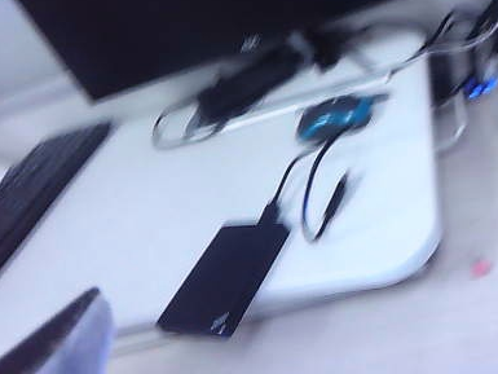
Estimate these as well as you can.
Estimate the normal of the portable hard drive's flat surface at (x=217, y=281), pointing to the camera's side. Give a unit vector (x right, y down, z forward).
(-0.46, -0.74, -0.49)
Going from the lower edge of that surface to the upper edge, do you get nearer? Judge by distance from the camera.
no
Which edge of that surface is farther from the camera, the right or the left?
left
